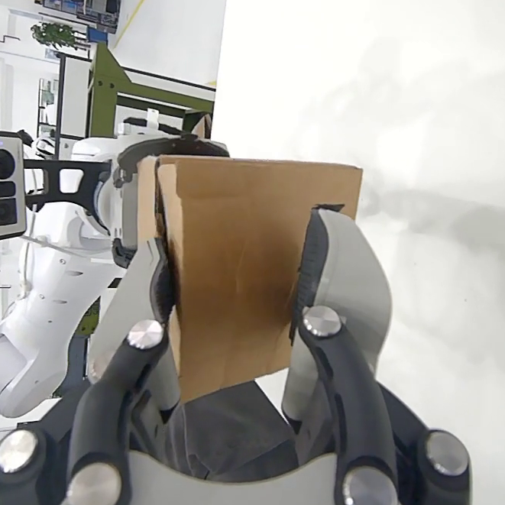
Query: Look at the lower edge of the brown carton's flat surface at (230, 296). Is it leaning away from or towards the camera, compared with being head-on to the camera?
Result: away
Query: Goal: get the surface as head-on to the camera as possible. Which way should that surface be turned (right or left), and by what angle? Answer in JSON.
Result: {"turn": "left", "degrees": 21}
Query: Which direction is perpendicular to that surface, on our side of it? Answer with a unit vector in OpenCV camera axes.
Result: [0.38, 0.30, -0.87]
